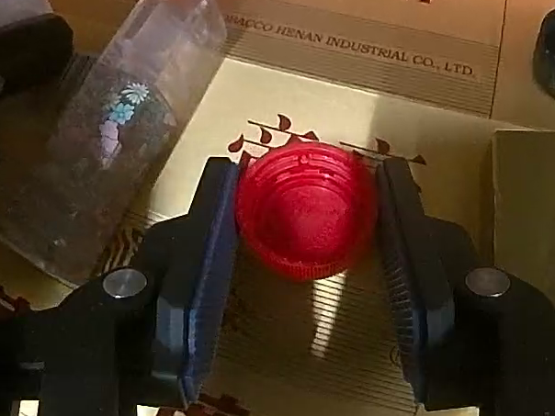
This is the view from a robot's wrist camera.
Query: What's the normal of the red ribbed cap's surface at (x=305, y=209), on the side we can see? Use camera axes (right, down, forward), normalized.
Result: [-0.16, 0.03, -0.99]
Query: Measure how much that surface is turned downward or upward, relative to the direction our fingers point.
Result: up by 31 degrees
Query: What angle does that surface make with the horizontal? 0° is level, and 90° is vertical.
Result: 24 degrees
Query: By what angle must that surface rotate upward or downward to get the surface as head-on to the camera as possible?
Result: turn it up by 2 degrees
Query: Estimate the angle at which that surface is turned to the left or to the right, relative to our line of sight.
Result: left by 7 degrees
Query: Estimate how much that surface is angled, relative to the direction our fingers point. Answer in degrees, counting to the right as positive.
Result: -7
